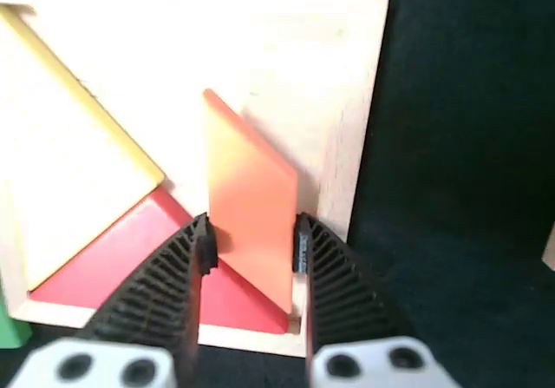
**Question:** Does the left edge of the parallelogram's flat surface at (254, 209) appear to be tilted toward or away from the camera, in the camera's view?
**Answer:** Away from the camera

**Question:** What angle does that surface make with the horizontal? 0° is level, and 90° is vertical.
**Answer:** 4°

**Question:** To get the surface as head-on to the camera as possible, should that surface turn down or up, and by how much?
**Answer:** Turn it up by 30°

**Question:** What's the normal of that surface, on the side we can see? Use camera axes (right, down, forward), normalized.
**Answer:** (-0.10, 0.45, -0.89)

